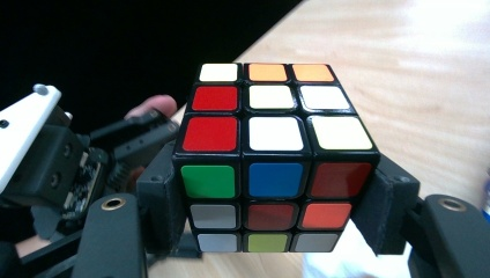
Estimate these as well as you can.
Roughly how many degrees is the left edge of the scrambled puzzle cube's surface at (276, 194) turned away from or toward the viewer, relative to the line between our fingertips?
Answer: 0 deg
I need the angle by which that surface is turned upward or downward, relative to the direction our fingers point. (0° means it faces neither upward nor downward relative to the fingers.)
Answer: 19 deg down
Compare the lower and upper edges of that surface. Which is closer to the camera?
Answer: Upper
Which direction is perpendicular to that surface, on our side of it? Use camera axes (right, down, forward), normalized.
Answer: x=0.00, y=0.60, z=-0.80
